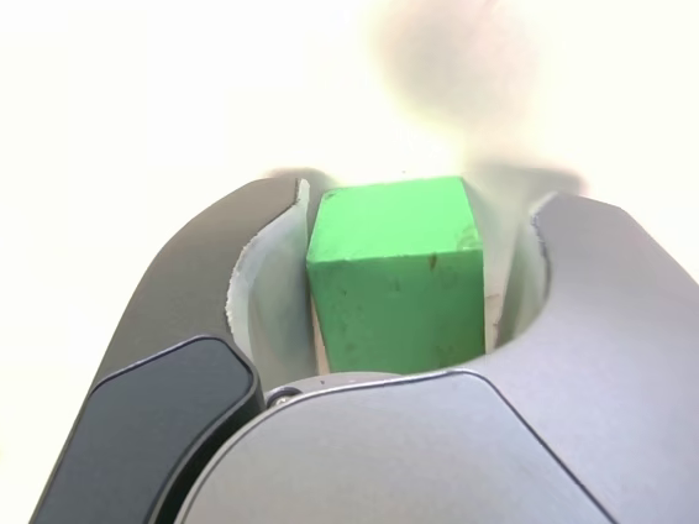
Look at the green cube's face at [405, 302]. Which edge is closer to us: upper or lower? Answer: Upper.
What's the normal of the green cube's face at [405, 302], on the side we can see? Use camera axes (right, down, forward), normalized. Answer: x=-0.05, y=0.47, z=-0.88
